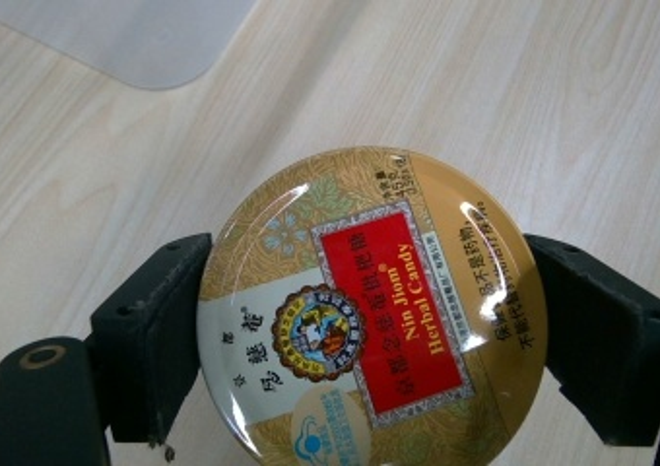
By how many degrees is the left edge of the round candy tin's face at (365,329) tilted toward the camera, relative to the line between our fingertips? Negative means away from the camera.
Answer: 2
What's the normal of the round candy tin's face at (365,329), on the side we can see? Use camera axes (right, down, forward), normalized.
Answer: x=0.03, y=-0.11, z=-0.99
